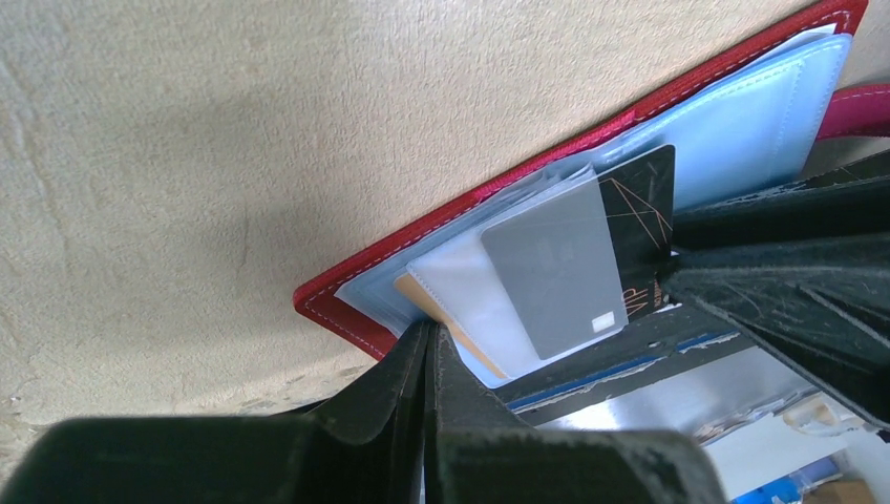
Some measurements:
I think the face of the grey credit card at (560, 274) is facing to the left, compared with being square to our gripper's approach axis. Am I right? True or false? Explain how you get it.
Normal (right, down, forward): (0.24, 0.68, -0.70)
Fingers: (0.01, -0.74, 0.67)
Result: False.
